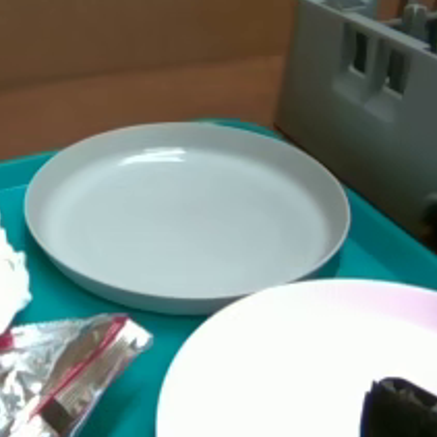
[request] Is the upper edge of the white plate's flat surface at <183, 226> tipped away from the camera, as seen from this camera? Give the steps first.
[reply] Normal (right, down, forward): (0.05, -0.80, -0.59)
Result: yes
